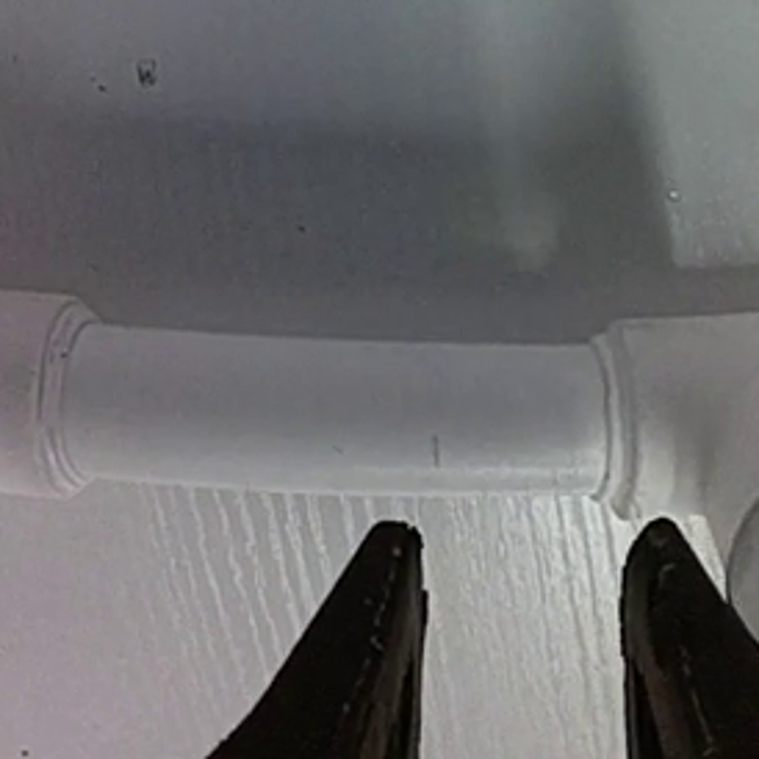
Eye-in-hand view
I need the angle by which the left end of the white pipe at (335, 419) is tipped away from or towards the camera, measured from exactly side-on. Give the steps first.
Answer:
Ends: left (62, 396); right (607, 423)
Axis, right to left (right, down, forward): (-1.00, -0.03, 0.06)
Result: 6 degrees away
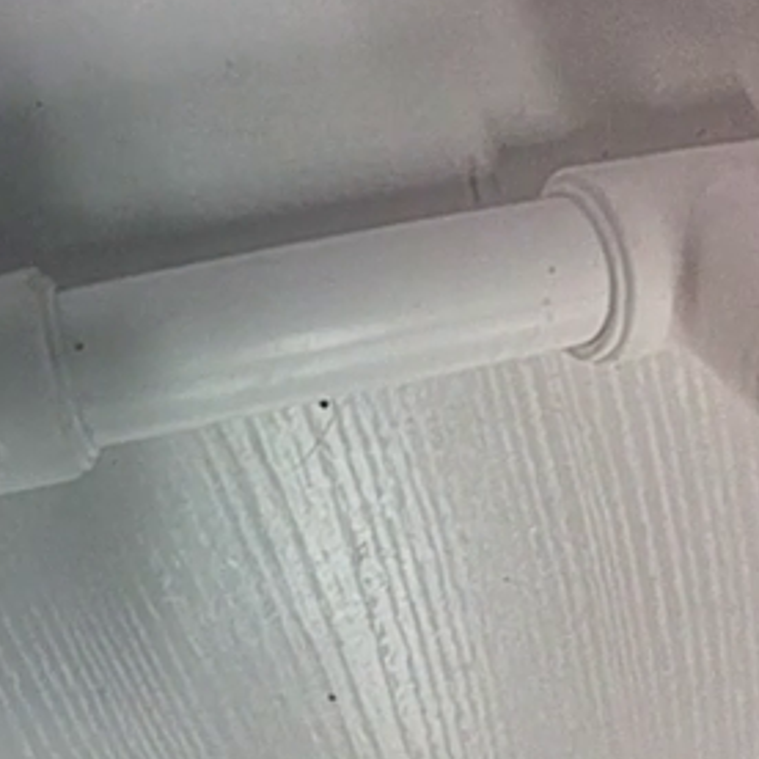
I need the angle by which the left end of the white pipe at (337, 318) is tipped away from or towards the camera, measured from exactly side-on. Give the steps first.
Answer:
Ends: left (70, 378); right (605, 258)
Axis, right to left (right, down, forward): (-0.95, 0.22, -0.23)
Result: 13 degrees towards
